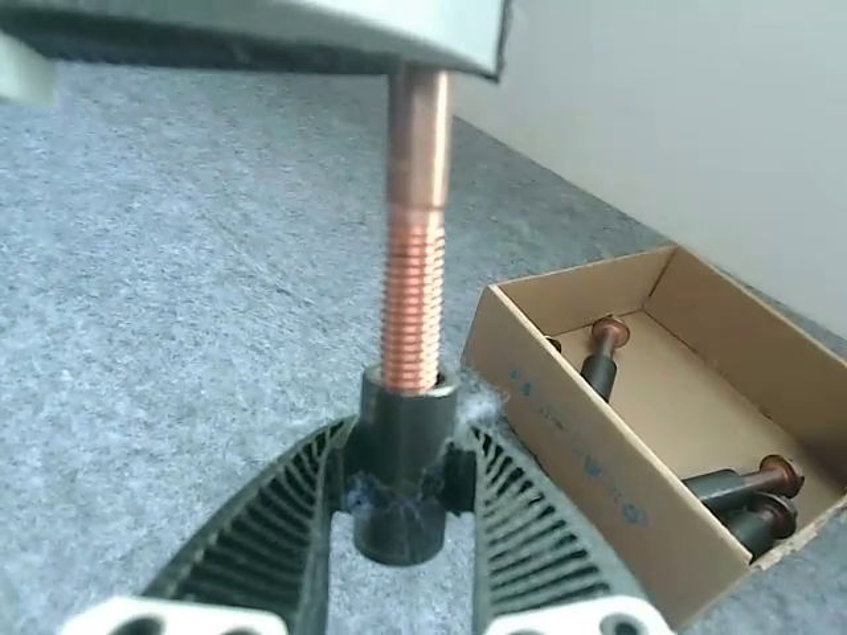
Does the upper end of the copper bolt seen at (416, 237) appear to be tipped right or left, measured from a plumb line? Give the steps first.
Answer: Ends: upper (422, 68); lower (410, 393)
Axis, lower to upper (right, down, forward): [0.04, -0.97, -0.24]
Up: [0.19, -0.76, -0.62]
Result: Left.
